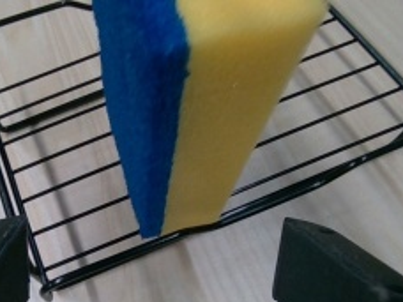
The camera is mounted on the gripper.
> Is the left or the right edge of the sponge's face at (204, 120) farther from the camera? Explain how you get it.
Normal (right, down, forward): (0.28, 0.81, -0.51)
Result: The right edge.
